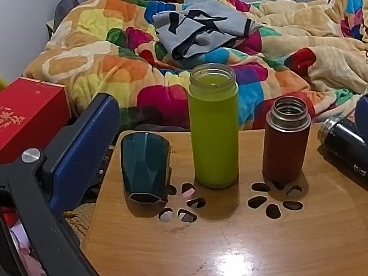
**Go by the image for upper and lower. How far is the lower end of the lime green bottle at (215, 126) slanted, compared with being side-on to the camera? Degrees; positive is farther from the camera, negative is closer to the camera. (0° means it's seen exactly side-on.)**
38

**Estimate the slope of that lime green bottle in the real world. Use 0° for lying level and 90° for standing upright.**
87 deg

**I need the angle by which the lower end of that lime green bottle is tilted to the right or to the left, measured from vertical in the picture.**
4 deg right

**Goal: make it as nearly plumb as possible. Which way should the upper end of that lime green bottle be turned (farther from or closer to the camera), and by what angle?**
Turn it 3 deg closer to the camera

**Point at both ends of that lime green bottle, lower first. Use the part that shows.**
(220, 188) and (210, 63)

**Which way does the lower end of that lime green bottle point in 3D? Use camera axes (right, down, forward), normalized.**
x=0.10, y=0.78, z=0.61

